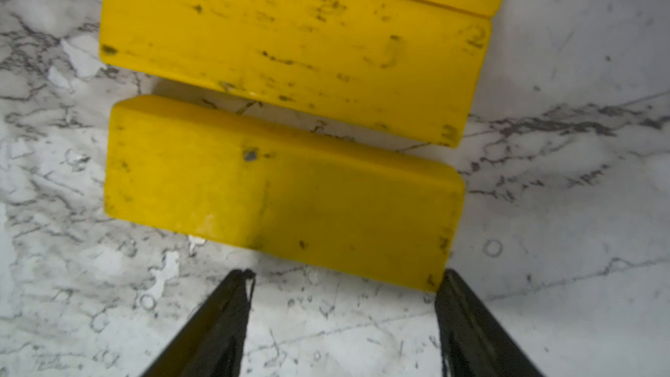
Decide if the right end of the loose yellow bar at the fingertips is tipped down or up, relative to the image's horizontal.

Down

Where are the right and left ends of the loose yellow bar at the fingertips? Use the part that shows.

(459,244) and (97,143)

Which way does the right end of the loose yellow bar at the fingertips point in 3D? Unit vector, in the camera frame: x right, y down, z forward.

x=0.97, y=0.25, z=0.04

